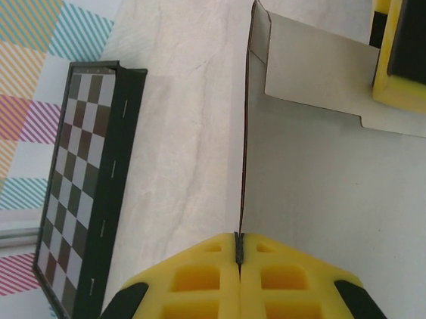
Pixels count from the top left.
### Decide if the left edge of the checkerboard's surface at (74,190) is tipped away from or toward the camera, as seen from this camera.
Away from the camera

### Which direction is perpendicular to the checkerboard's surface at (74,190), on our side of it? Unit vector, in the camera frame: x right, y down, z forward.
[-0.72, -0.06, -0.69]

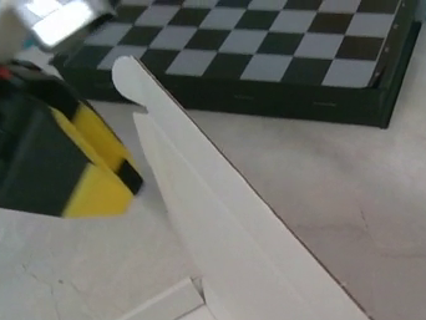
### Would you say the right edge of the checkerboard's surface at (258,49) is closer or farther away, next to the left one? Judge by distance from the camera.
Closer

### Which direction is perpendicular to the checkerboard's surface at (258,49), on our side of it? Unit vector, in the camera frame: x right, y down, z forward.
[-0.27, -0.74, -0.62]

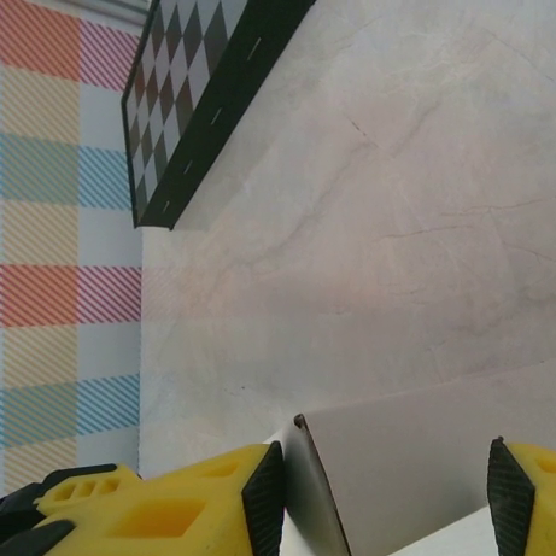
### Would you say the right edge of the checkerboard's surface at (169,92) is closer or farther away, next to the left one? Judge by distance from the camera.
Closer

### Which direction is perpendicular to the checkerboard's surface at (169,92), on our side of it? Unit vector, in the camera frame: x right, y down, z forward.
[-0.88, 0.00, -0.47]

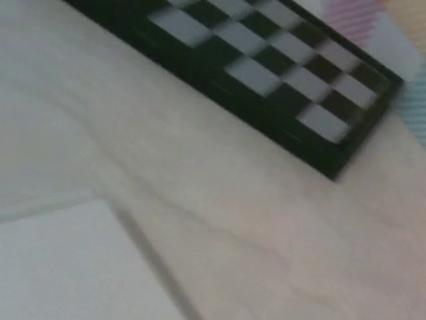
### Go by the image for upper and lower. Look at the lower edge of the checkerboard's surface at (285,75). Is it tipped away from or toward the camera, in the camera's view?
Toward the camera

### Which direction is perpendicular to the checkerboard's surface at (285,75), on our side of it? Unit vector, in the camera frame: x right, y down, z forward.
[0.19, -0.68, -0.70]

